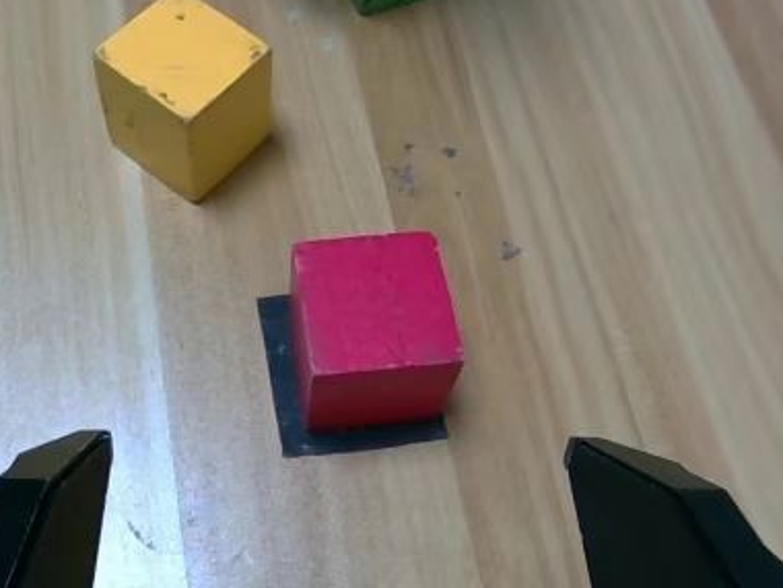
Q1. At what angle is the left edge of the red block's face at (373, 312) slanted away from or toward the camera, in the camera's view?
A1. 7 degrees toward

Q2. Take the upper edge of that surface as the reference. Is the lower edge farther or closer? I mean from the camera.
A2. closer

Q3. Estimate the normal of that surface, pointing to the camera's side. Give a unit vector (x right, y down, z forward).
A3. x=0.13, y=-0.49, z=-0.86

